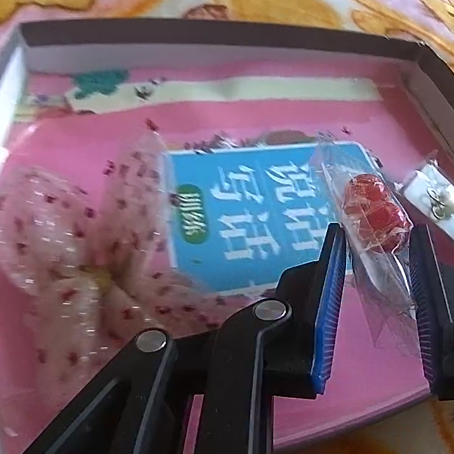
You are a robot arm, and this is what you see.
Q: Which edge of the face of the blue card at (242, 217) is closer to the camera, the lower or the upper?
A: lower
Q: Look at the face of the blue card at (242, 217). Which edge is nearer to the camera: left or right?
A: left
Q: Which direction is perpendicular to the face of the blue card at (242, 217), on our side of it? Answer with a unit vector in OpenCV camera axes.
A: (0.09, -0.54, -0.84)
